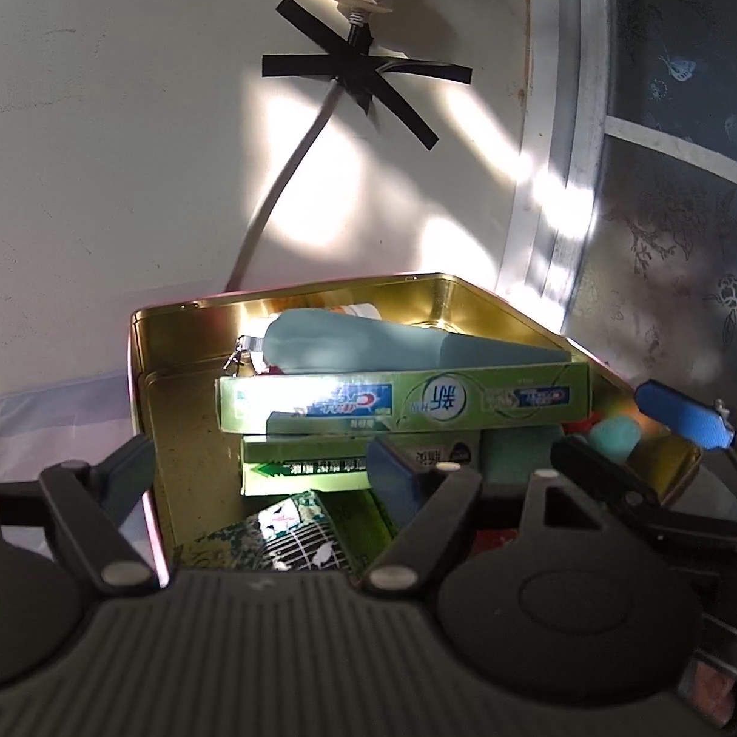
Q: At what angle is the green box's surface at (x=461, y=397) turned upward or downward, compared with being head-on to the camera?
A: 9 degrees down.
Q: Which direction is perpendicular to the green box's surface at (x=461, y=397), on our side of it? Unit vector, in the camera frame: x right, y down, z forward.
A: (-0.07, 0.10, -0.99)
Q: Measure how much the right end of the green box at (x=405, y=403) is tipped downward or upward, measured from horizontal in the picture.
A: 1 degree up.
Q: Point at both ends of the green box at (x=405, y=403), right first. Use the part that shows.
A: (x=590, y=396) and (x=216, y=401)
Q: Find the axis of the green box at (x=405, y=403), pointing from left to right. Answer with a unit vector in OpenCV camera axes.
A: (1.00, -0.01, -0.06)
